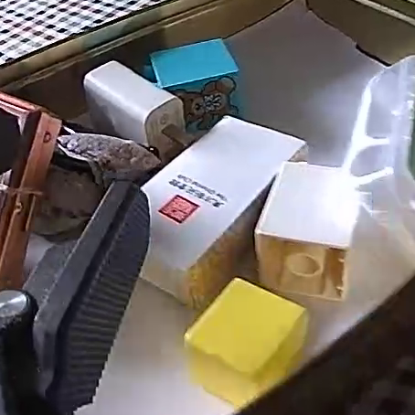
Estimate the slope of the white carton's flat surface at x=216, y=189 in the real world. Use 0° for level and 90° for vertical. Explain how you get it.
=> Normal (right, down, forward): x=-0.11, y=-0.70, z=-0.71
Up: x=-0.10, y=-0.69, z=-0.72
Result: 1 deg
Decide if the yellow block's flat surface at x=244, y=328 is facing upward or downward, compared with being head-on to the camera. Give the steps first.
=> Normal (right, down, forward): x=-0.08, y=-0.68, z=-0.73
Result: up
